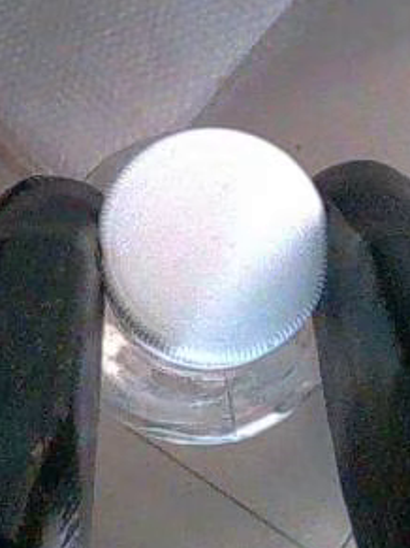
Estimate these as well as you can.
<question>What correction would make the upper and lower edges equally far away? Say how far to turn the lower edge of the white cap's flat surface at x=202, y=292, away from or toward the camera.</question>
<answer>turn it 7 degrees toward the camera</answer>
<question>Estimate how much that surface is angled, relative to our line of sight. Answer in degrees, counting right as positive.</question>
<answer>-3</answer>
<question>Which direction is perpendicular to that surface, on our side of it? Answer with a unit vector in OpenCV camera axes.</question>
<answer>(-0.04, 0.10, -0.99)</answer>
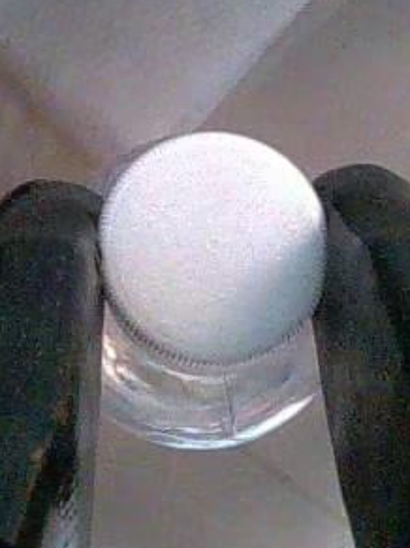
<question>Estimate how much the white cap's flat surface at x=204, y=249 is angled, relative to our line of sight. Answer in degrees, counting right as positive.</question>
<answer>-6</answer>
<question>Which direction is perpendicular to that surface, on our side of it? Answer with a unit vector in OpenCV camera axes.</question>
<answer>(-0.10, 0.22, -0.97)</answer>
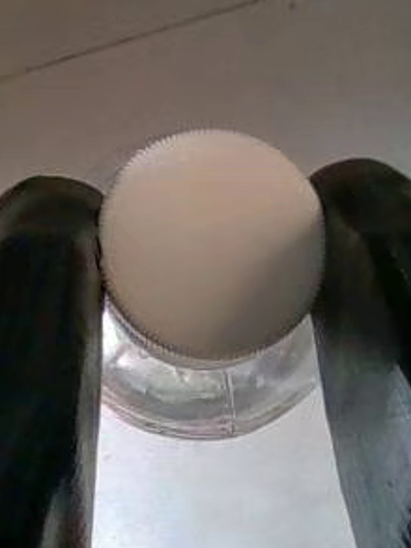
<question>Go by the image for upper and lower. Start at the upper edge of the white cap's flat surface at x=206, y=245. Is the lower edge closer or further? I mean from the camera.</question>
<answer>closer</answer>
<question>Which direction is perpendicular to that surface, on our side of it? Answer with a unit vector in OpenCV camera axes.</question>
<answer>(0.04, -0.16, -0.99)</answer>
